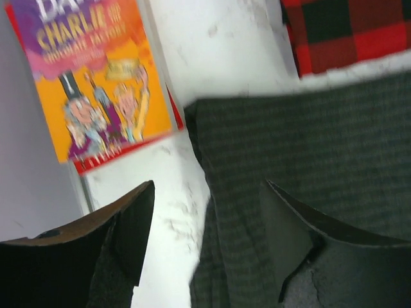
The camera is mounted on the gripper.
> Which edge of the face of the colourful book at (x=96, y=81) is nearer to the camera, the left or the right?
right
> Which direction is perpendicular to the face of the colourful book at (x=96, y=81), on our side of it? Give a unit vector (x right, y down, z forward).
(-0.17, 0.10, -0.98)
